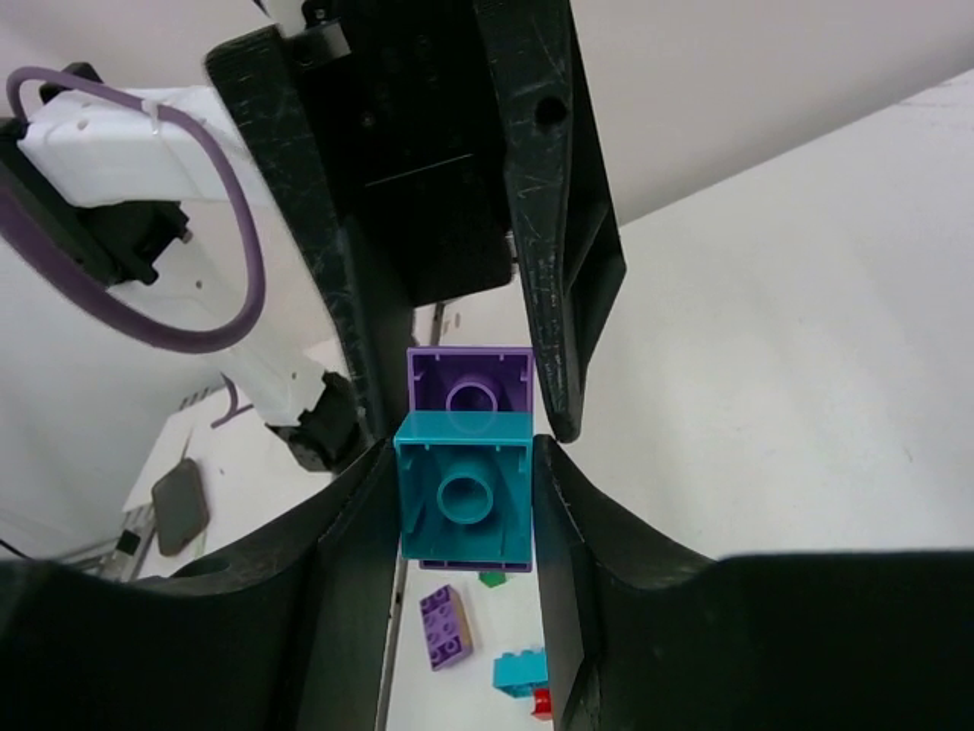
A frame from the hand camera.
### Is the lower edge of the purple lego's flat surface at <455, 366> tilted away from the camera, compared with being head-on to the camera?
Yes

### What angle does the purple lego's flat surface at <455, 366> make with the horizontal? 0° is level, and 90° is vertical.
65 degrees

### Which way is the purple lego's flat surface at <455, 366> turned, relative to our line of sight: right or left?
Left

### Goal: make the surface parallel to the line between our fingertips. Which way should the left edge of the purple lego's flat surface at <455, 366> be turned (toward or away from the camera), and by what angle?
Turn it toward the camera by 6 degrees

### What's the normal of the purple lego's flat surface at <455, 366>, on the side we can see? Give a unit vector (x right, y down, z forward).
[-0.11, 0.33, -0.94]

